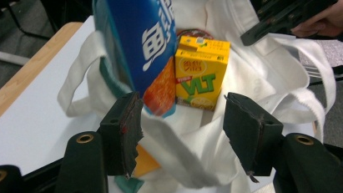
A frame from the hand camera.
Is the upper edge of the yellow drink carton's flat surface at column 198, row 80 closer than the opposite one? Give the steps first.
Normal (right, down, forward): (-0.26, 0.77, -0.59)
Result: Yes.

